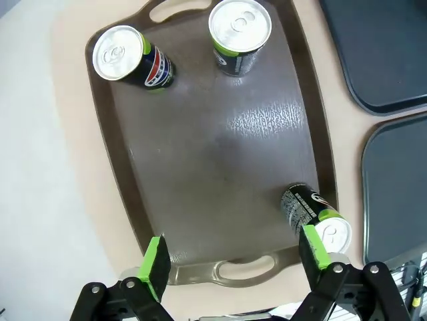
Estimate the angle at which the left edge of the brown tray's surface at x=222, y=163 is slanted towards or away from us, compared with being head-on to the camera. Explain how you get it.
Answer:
Normal (right, down, forward): (-0.09, 0.19, -0.98)
Result: away from us by 3°
